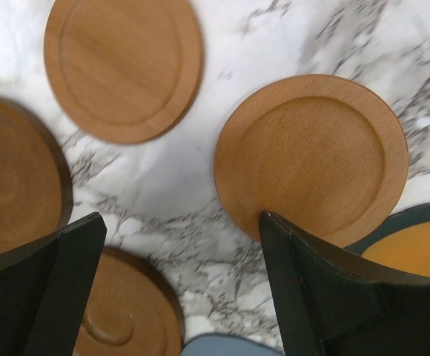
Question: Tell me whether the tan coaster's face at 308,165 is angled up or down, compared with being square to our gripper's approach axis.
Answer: Up.

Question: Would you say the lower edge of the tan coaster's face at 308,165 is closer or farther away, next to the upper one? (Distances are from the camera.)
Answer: Farther away.

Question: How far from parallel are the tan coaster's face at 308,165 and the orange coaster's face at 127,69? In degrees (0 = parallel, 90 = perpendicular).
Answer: 0 degrees.

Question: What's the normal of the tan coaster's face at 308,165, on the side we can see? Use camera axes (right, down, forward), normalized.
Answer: (-0.17, 0.24, -0.96)

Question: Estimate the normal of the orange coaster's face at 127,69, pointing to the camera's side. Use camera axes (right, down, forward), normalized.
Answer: (-0.17, 0.24, -0.95)

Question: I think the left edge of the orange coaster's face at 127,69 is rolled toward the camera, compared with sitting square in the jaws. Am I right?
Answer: No.

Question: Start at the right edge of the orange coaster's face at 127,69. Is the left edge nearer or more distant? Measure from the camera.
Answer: More distant.

